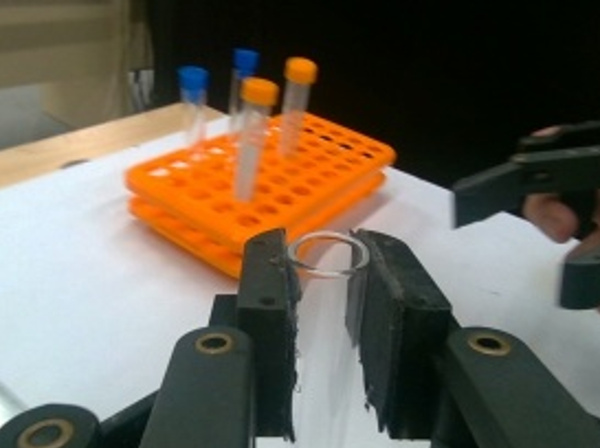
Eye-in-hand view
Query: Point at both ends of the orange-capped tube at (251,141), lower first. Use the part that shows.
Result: (241,200) and (262,78)
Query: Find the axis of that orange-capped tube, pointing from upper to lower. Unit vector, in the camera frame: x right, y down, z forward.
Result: x=-0.22, y=0.86, z=0.47
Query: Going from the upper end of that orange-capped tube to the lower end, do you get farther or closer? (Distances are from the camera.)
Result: farther
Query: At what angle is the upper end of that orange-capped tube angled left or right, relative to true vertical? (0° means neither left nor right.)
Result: 3 degrees right
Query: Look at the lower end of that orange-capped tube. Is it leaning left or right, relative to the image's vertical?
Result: left
